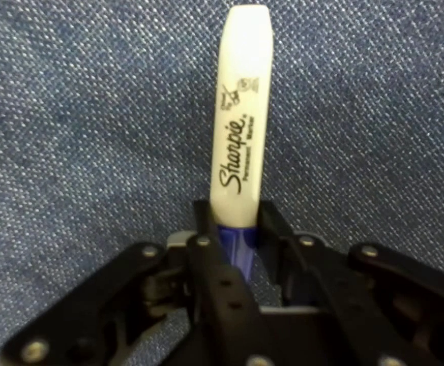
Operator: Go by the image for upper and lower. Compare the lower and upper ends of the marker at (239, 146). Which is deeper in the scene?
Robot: lower
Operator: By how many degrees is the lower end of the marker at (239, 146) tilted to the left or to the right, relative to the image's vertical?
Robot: 3 deg left
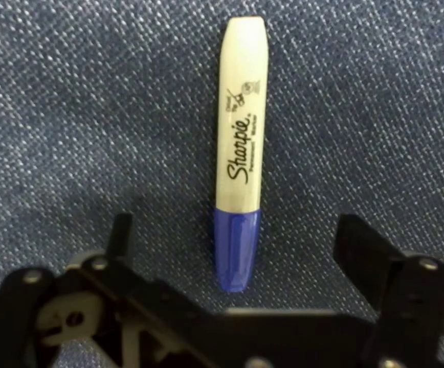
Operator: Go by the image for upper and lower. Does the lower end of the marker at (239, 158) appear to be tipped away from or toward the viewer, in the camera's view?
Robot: away
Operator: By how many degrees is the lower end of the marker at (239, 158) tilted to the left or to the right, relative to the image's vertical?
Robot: 2 deg left
